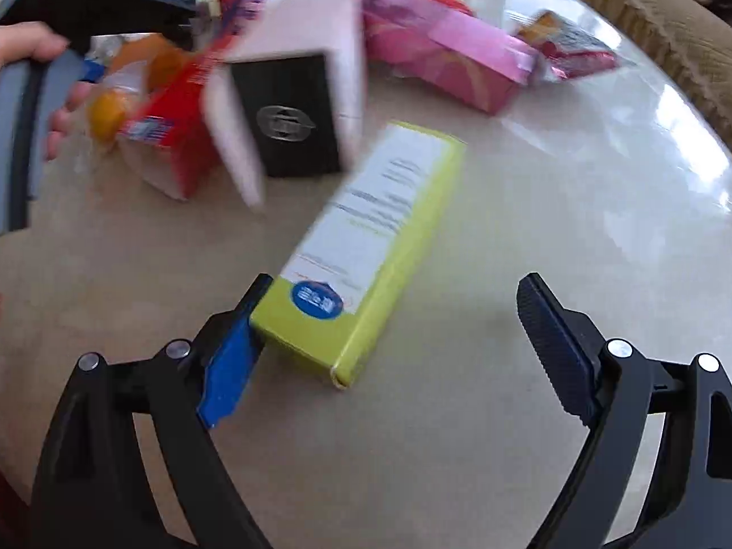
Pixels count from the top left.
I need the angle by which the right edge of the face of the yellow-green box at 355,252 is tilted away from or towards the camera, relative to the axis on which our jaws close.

1° away.

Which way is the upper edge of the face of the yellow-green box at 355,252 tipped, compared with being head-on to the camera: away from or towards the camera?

Away.

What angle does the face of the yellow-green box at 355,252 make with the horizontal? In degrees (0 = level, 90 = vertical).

1°.

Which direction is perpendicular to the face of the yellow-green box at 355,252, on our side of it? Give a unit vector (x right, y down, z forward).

x=-0.06, y=-0.42, z=-0.90

